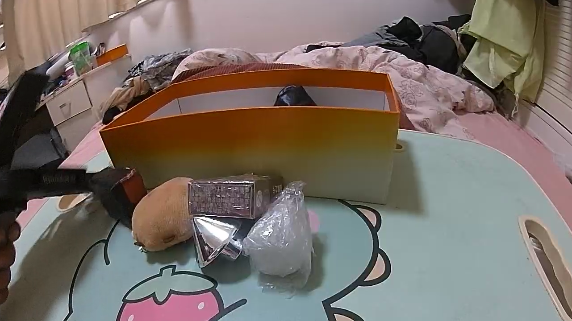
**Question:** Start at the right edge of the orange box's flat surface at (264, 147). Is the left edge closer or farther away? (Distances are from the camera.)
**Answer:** Farther away

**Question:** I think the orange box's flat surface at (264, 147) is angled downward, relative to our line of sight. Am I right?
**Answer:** Yes

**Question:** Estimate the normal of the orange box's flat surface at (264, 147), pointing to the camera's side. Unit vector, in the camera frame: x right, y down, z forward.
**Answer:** x=-0.22, y=0.51, z=-0.83

